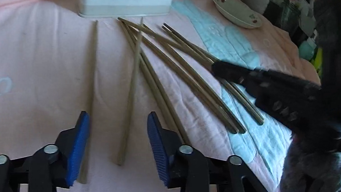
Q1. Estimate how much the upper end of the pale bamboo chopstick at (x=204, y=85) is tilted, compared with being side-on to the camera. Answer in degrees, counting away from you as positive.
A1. 11

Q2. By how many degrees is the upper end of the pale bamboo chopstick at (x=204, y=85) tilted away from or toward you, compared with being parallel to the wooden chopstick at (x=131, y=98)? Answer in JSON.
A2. {"direction": "toward", "degrees": 28}

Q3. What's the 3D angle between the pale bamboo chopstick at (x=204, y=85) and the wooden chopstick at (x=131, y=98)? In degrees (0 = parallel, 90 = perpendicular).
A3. 40 degrees

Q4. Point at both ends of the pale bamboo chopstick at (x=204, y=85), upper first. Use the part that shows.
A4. (x=160, y=40) and (x=245, y=132)

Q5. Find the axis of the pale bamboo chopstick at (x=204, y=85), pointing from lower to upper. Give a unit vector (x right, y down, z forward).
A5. [-0.63, -0.73, 0.26]

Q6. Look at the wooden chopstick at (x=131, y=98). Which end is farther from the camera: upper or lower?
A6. the upper end

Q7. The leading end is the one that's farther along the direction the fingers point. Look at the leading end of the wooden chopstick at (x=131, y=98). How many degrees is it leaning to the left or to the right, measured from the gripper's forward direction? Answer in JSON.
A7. {"direction": "right", "degrees": 11}

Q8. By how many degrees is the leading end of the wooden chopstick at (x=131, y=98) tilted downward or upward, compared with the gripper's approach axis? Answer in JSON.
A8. {"direction": "up", "degrees": 31}

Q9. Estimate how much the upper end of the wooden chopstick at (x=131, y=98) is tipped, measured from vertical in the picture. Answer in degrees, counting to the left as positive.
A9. -9

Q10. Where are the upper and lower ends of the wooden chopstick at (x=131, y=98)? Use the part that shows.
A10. (x=140, y=31) and (x=120, y=165)

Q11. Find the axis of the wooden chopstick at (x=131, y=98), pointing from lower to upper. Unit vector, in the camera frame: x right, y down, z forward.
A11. [-0.03, -0.80, 0.60]

